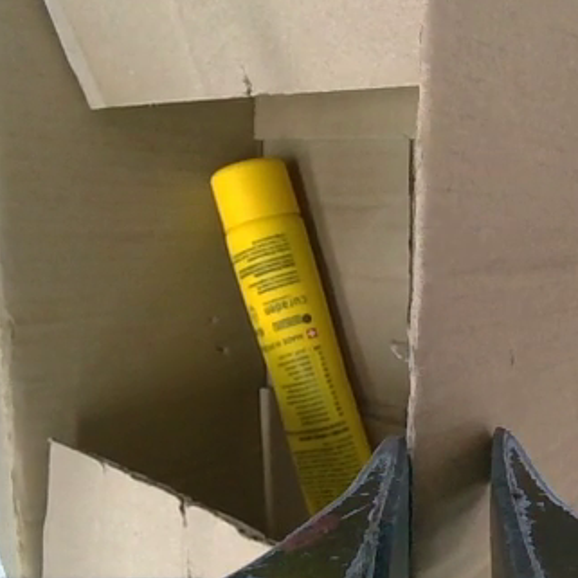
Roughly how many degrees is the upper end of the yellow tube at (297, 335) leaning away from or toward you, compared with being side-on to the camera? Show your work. Ends: upper (245, 160); lower (347, 502)
Axis, lower to upper (right, down, forward): x=-0.27, y=-0.95, z=0.13
Result: Away by 4°
